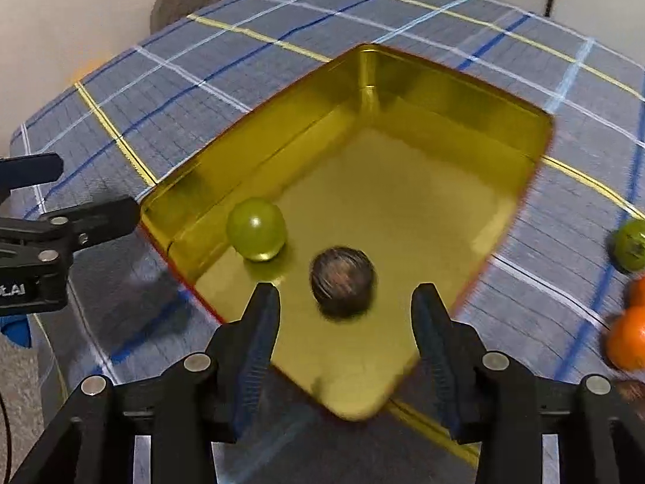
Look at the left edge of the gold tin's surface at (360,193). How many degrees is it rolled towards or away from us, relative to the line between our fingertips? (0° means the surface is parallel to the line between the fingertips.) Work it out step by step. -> Normal (right, down, forward): x=-0.11, y=-0.52, z=-0.85
Line between the fingertips: x=1.00, y=0.01, z=-0.05
Result: away by 4°
